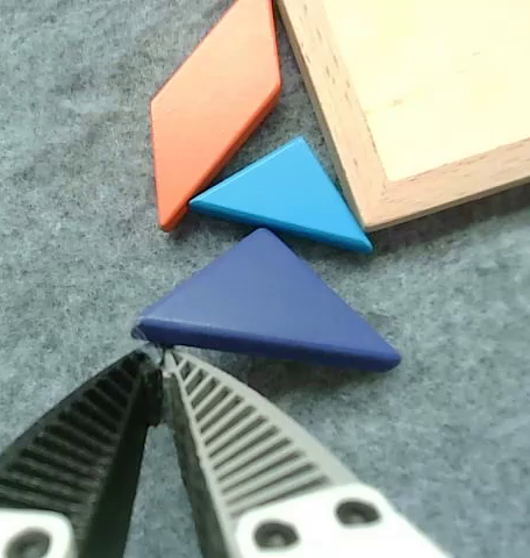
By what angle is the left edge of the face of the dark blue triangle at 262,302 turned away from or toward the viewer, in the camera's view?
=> 15 degrees toward the viewer
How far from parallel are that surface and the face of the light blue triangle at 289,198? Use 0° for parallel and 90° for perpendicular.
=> 23 degrees
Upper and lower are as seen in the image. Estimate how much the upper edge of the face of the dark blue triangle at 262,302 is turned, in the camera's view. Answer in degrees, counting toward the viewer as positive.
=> -28
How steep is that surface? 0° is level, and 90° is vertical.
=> 27 degrees
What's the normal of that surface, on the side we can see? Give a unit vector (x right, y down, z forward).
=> x=0.24, y=-0.50, z=-0.83
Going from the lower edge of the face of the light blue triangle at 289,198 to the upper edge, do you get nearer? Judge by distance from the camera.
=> No
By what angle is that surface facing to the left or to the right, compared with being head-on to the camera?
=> 6 degrees to the right
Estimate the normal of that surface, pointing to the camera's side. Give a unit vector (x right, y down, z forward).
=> x=0.06, y=-0.18, z=-0.98
